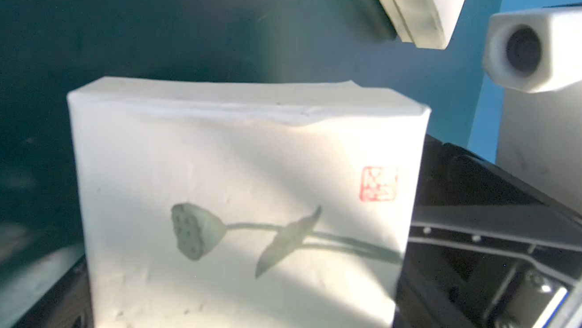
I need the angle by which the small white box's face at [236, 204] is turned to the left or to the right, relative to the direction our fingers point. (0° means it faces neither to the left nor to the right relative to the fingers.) left by 1°
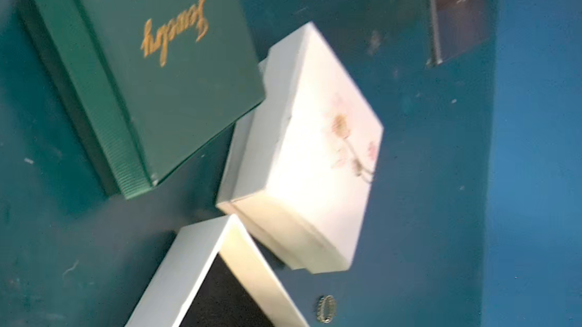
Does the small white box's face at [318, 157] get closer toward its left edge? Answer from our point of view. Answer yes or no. yes
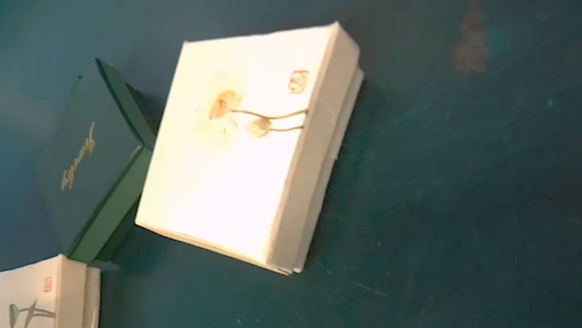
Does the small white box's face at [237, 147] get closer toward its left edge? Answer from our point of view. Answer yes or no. no
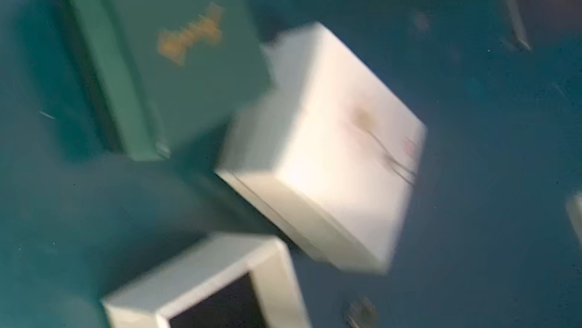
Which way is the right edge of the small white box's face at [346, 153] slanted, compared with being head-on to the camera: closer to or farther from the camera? farther
